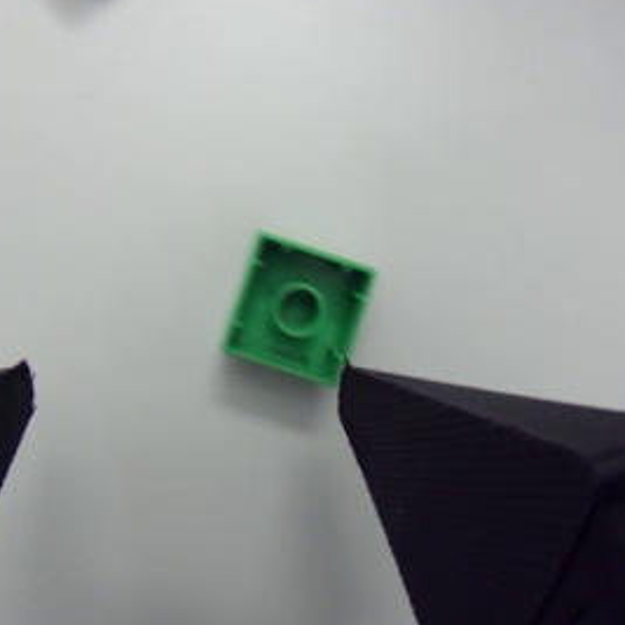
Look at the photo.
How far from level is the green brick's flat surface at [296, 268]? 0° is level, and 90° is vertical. 1°.
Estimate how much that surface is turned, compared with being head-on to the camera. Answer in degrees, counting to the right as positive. 4
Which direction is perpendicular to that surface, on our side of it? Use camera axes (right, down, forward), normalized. [0.10, 0.13, -0.99]
